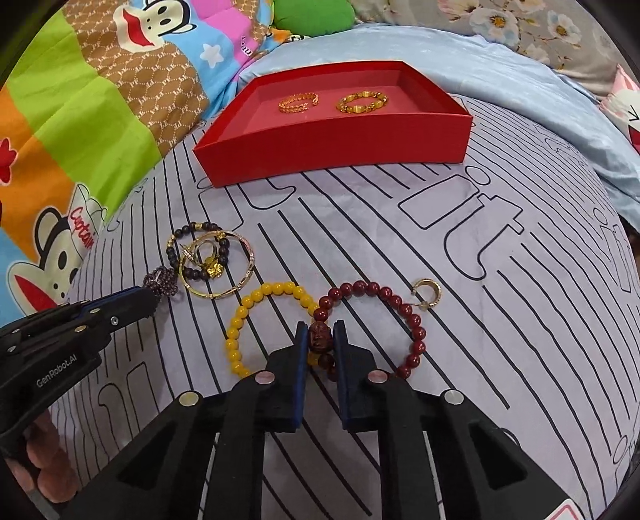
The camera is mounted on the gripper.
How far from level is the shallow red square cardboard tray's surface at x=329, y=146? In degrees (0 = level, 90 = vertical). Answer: 89°
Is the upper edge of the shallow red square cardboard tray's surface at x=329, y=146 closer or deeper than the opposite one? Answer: Closer
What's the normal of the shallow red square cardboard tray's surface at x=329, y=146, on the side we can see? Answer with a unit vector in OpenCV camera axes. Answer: (-0.01, 0.86, -0.52)
